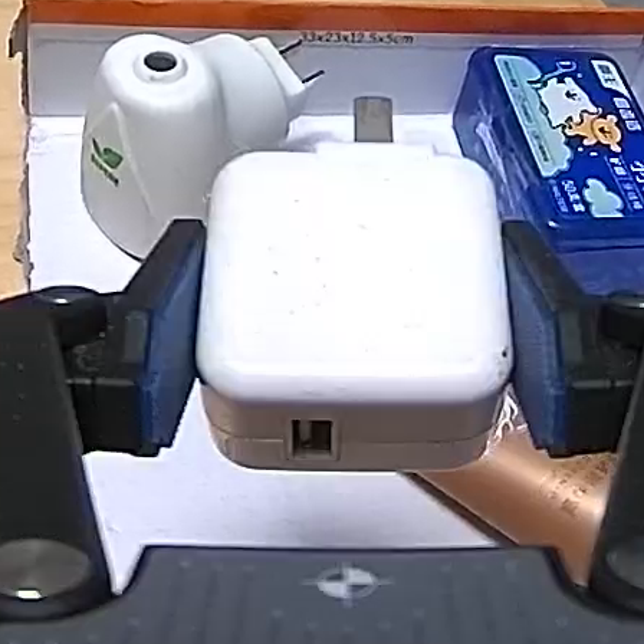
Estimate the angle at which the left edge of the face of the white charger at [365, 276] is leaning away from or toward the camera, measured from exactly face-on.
0°
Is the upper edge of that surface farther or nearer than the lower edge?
farther
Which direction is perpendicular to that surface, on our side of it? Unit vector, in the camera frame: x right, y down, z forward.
x=-0.03, y=-0.54, z=-0.84
